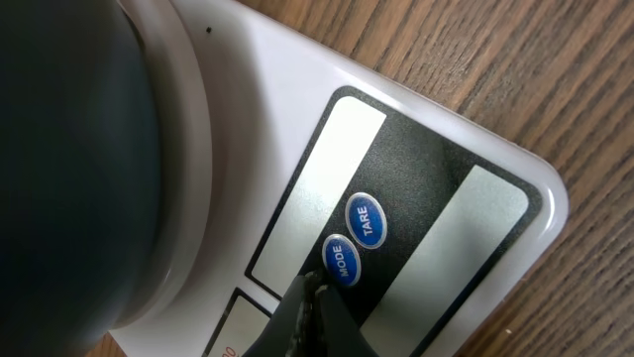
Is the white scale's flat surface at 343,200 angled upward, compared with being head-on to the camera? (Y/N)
N
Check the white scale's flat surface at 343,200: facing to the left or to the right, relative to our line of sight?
To the left
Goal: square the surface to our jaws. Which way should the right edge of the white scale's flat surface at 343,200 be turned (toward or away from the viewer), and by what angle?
Turn it away from the viewer by 23°
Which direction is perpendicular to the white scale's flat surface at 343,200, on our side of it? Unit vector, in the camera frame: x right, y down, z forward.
(-0.40, 0.12, -0.91)
